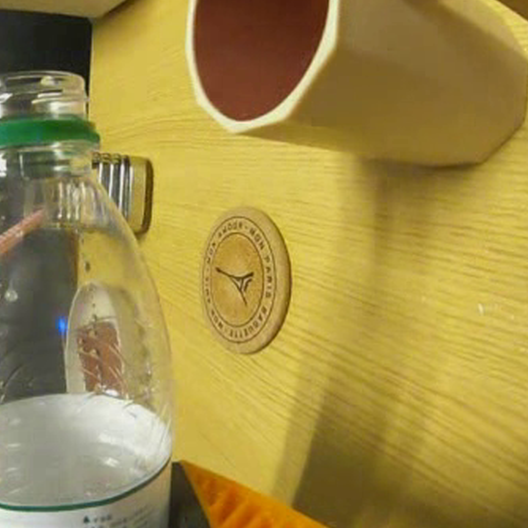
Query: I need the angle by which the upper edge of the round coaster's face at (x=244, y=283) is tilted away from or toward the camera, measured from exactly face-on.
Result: Away by 6°.
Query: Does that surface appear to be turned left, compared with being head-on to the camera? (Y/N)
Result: Y
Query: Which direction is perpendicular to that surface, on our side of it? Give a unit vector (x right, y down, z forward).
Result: x=-0.79, y=-0.08, z=-0.61
